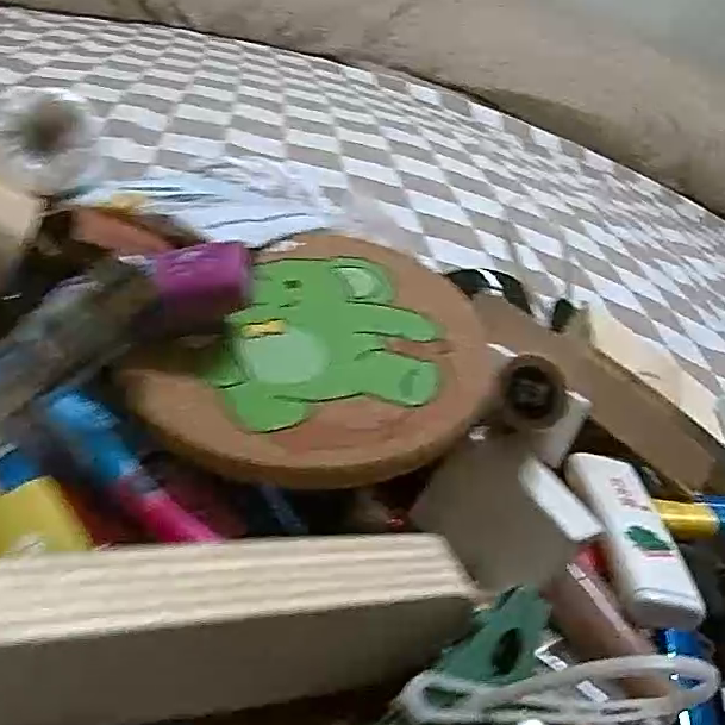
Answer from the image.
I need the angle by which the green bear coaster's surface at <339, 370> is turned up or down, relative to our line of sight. 47° up
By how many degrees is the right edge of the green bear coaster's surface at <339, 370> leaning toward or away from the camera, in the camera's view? 4° away
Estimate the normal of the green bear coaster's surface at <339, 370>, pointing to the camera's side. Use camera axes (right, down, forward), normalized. (0.08, -0.74, -0.66)
